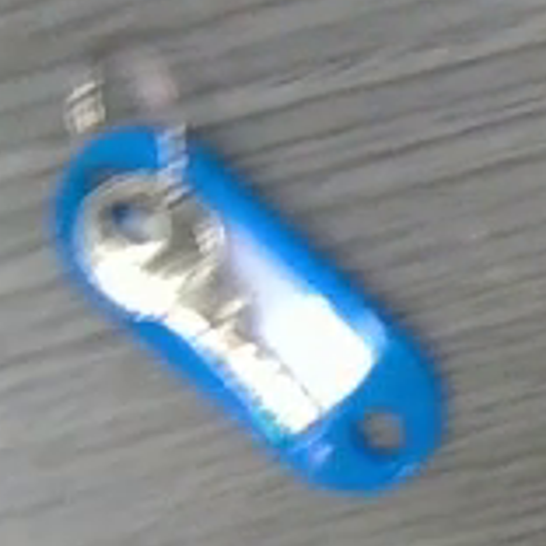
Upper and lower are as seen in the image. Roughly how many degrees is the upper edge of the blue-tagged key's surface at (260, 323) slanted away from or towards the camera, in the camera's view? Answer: 11 deg towards the camera
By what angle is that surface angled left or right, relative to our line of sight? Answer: 21 deg left
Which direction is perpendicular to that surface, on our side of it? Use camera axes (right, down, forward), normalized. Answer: [-0.34, 0.14, -0.93]
